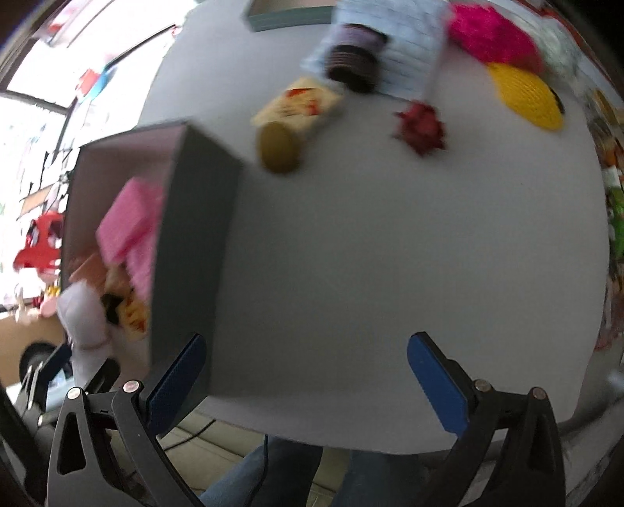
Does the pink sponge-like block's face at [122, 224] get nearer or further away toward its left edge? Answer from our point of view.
Further away
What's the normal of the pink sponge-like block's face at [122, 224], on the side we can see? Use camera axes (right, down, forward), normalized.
(-0.13, 0.05, -0.99)
